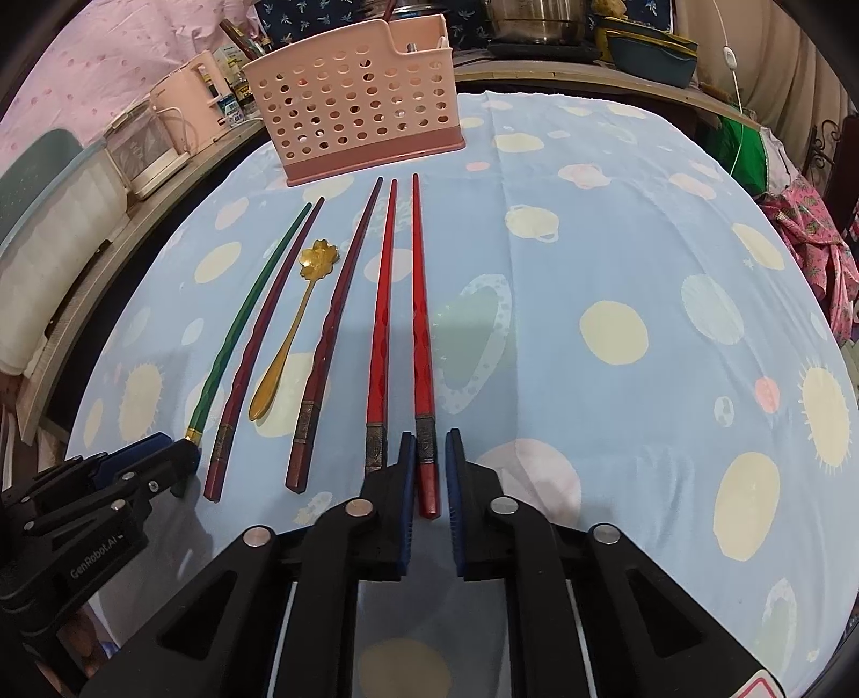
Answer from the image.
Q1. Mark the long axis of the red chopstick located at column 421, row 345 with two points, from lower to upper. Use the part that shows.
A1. column 430, row 518 and column 415, row 173

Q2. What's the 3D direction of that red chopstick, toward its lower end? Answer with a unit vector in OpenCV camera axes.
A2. [0.05, 0.83, -0.56]

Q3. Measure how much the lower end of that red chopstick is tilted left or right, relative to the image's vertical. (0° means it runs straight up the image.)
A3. 2 degrees right

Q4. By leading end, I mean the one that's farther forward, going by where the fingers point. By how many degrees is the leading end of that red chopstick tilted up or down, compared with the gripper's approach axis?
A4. 43 degrees up

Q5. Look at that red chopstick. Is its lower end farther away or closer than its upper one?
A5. closer

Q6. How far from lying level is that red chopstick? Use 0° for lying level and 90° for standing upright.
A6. 0 degrees

